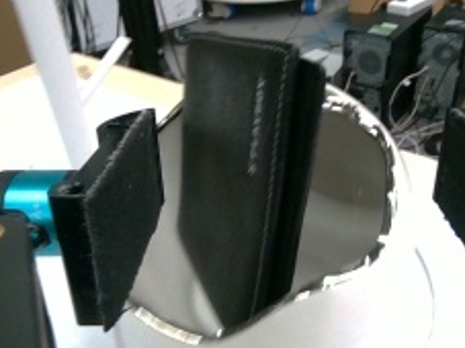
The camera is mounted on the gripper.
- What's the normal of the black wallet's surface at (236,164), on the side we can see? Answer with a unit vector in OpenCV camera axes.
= [-0.91, 0.07, -0.41]
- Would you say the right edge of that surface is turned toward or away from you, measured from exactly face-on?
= Toward
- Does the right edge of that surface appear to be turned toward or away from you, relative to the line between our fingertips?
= Toward
